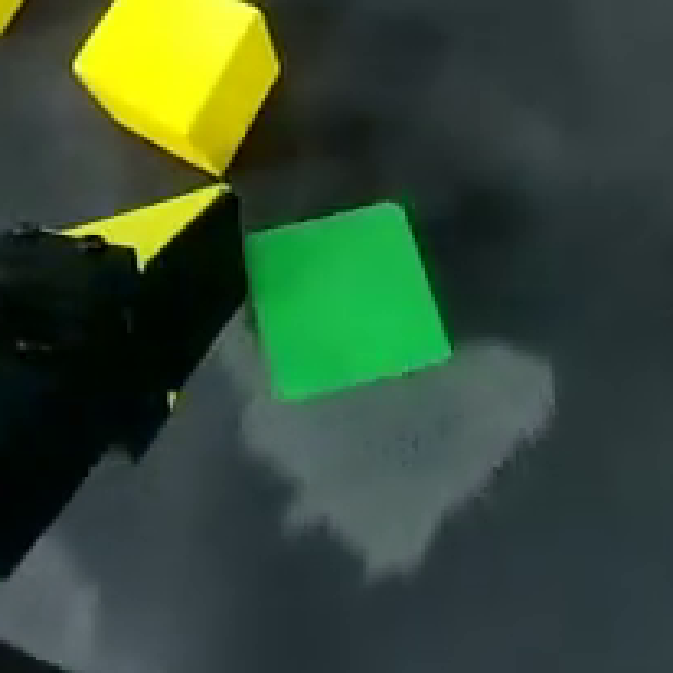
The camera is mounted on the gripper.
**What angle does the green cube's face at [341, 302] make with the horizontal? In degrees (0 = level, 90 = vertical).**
1°

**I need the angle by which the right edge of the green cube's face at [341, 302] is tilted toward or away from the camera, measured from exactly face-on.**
toward the camera by 5°

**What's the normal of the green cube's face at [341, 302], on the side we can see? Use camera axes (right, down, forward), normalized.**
x=-0.09, y=-0.04, z=-0.99

